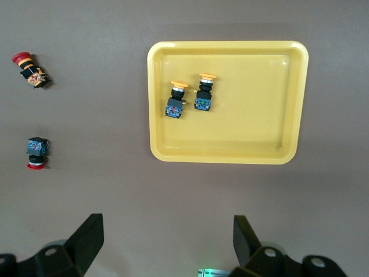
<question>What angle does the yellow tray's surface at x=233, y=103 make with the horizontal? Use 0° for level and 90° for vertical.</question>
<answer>0 deg</answer>
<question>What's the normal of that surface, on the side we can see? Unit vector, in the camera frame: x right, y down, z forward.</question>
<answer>(-0.09, 0.25, -0.97)</answer>
